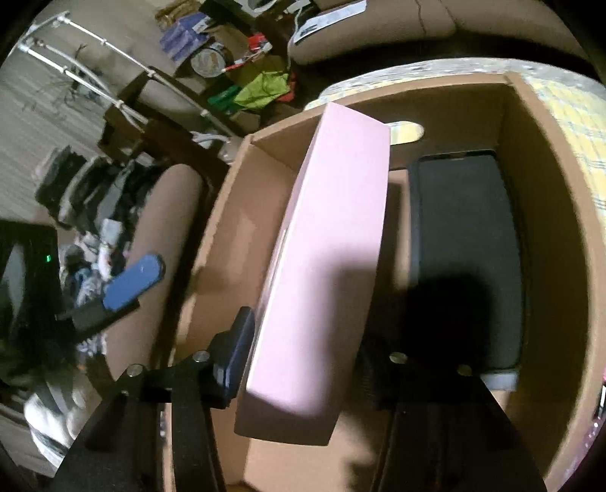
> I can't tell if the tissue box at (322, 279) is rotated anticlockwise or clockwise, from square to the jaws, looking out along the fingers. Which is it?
Clockwise.
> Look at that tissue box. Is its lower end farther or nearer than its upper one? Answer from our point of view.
Nearer.
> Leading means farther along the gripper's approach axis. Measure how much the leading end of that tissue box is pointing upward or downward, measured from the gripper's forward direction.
Upward by 60°.
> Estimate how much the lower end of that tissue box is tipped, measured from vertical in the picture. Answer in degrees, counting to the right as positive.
-13
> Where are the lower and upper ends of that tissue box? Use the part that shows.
(275, 446) and (356, 107)
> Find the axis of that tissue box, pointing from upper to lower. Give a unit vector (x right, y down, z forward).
x=-0.24, y=0.93, z=-0.28
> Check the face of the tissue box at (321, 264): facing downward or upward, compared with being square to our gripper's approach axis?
Upward.
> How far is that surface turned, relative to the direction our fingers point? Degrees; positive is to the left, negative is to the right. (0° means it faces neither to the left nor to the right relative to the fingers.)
-6
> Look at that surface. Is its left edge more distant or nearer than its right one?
Nearer.
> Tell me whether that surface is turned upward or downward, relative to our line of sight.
Upward.
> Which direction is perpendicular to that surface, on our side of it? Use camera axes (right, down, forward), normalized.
x=0.12, y=-0.27, z=-0.96
